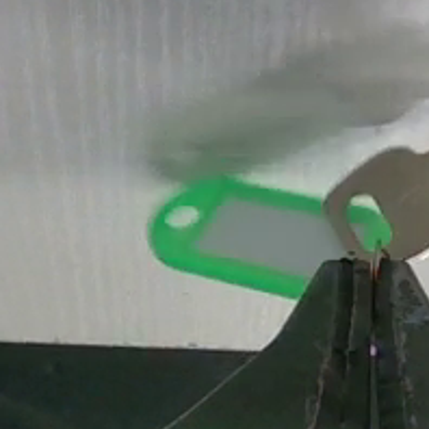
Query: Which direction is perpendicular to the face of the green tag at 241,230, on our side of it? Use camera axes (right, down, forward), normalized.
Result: (-0.10, 0.74, -0.67)
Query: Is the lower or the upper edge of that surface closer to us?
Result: Upper
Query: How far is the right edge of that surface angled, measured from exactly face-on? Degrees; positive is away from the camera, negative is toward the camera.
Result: -7
